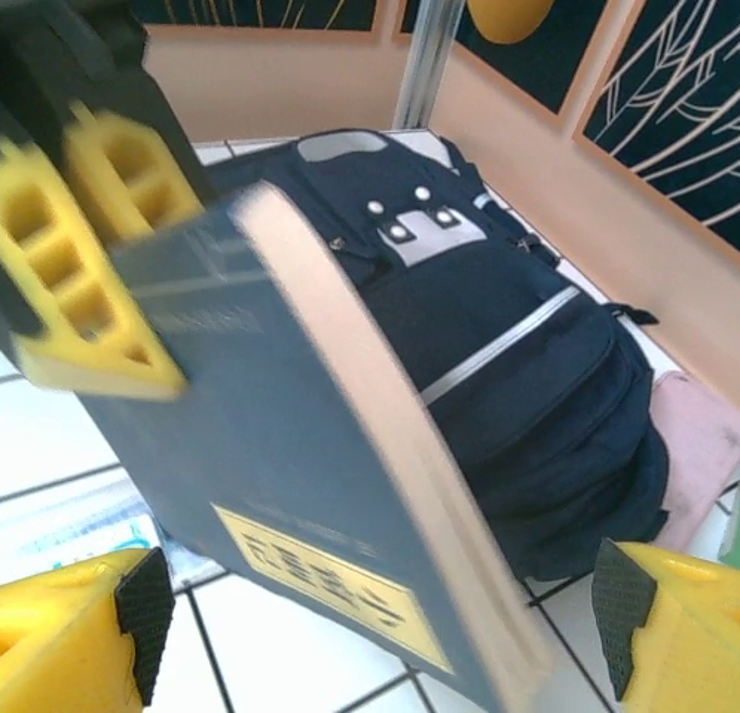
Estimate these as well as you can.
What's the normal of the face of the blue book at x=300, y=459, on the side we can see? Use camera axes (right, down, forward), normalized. (-0.62, 0.55, -0.55)
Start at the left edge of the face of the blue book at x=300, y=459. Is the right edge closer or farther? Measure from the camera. Closer
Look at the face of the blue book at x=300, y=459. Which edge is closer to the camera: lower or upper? Upper
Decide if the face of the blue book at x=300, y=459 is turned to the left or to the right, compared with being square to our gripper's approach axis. Left
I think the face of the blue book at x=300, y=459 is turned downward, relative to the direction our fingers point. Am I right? Yes
